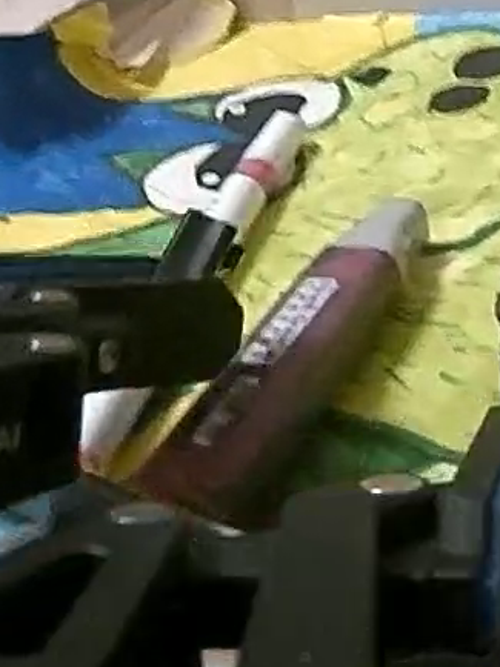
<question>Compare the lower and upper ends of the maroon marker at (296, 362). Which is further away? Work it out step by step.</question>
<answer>Ends: lower (181, 525); upper (414, 200)
Axis, upper to lower (right, down, forward): [-0.46, 0.57, -0.68]
Result: the upper end</answer>
